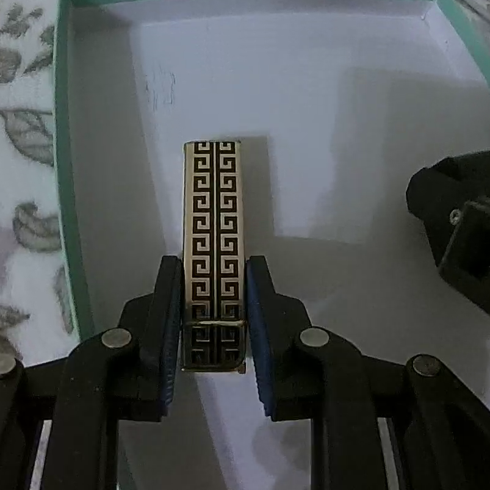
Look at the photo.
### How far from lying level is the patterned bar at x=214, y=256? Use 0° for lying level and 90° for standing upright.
0 degrees

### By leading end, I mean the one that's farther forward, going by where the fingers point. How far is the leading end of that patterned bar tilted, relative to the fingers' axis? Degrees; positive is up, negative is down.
50

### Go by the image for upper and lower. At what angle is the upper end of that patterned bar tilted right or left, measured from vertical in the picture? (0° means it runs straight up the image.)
0 degrees

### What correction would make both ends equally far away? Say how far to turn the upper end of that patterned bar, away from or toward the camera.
turn it toward the camera by 13 degrees

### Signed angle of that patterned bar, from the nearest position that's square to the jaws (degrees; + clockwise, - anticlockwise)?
1

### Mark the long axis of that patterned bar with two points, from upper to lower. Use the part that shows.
x=214, y=141 and x=213, y=371

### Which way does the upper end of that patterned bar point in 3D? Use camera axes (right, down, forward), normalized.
[-0.02, -0.97, 0.23]

